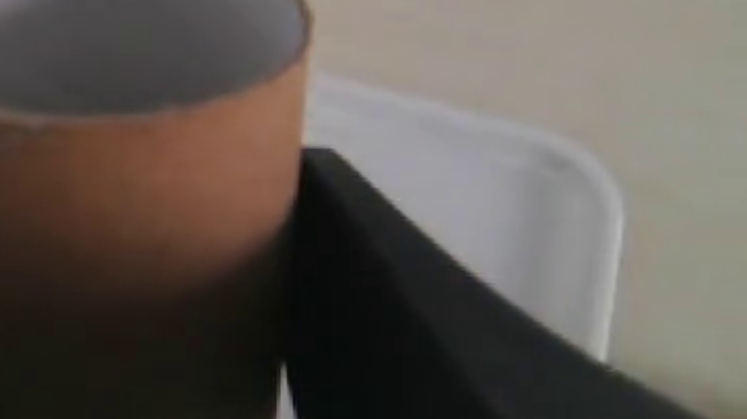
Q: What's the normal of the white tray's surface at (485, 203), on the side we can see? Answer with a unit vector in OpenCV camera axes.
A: [-0.06, -0.51, -0.86]
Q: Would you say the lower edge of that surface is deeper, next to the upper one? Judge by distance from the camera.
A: no
